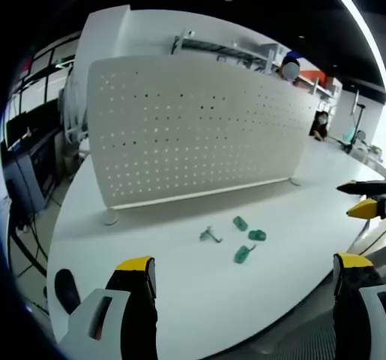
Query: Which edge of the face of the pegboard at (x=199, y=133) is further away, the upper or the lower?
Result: lower
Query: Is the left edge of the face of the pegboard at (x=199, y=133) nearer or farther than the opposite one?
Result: nearer
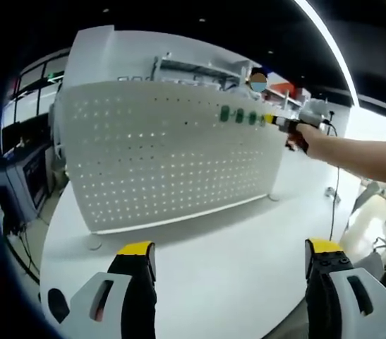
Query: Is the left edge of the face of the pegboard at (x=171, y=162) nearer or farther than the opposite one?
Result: nearer
